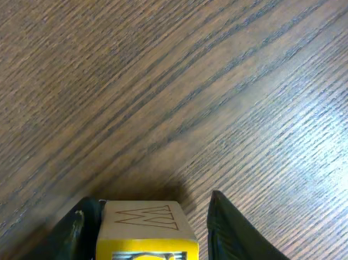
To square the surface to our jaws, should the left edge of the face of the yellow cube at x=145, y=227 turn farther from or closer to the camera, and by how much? Turn it 2° farther from the camera
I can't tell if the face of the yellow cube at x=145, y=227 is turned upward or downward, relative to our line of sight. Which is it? Up
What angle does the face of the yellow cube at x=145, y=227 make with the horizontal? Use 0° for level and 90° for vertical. 89°
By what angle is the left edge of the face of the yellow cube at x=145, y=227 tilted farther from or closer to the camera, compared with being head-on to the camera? 5° closer
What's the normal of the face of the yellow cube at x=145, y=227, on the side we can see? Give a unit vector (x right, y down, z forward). x=0.05, y=-0.99, z=-0.10
